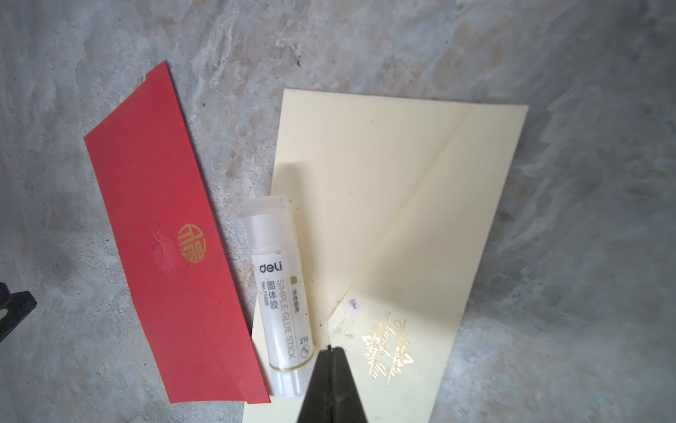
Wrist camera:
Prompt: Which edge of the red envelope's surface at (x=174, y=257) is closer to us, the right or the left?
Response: Right.

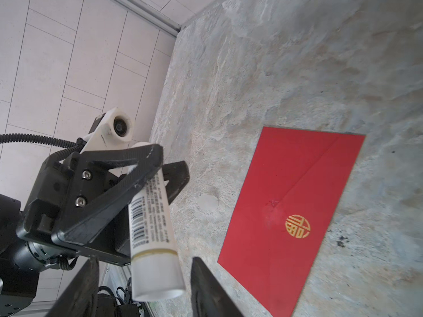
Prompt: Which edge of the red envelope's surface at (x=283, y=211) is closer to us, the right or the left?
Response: Right.

